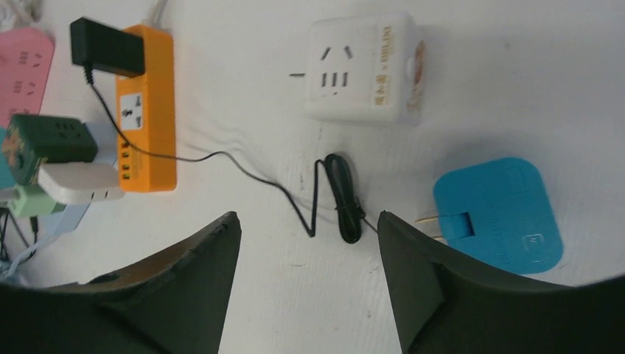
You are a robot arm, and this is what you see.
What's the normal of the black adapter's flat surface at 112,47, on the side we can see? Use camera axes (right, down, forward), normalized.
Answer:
(0.86, 0.04, -0.51)
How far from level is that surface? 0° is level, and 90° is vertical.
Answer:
88°
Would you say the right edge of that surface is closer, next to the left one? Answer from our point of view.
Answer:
nope
